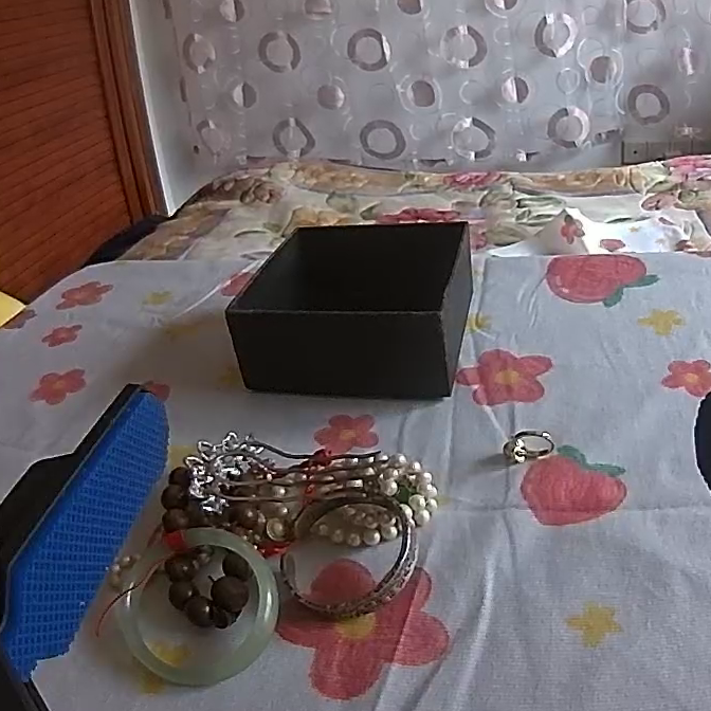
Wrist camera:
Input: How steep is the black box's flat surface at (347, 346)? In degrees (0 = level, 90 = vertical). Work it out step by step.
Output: Normal (right, down, forward): (-0.25, 0.55, -0.80)
Up: (-0.15, -0.83, -0.53)
Result: 90°
